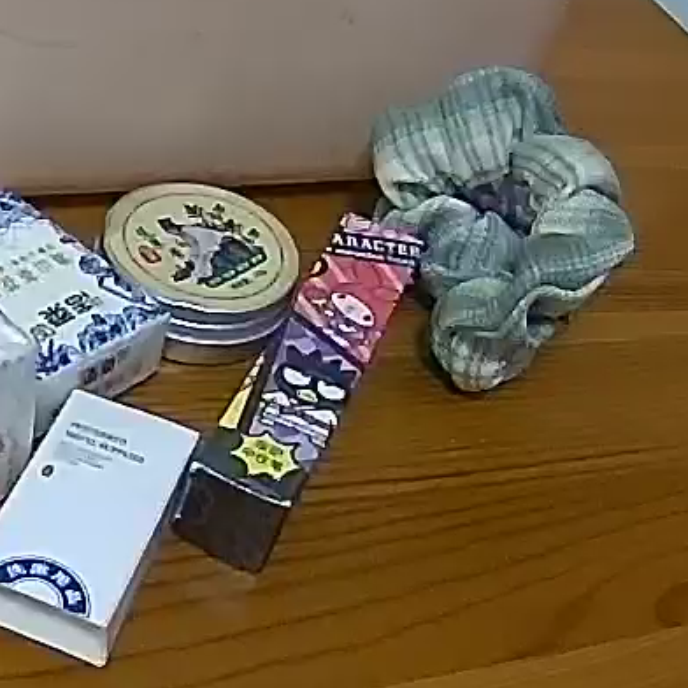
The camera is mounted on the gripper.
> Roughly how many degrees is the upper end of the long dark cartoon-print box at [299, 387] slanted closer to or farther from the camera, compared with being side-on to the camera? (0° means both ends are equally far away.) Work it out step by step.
Ends: upper [388, 220]; lower [205, 552]
Axis, lower to upper (right, down, forward): (0.31, -0.57, 0.76)
Result: Farther by 48 degrees
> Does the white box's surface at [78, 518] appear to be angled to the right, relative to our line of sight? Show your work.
Normal (right, down, forward): (0.26, -0.72, -0.64)
Result: Yes
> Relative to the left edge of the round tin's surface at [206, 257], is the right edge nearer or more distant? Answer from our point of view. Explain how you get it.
Normal (right, down, forward): (0.27, -0.71, -0.65)
Result: More distant
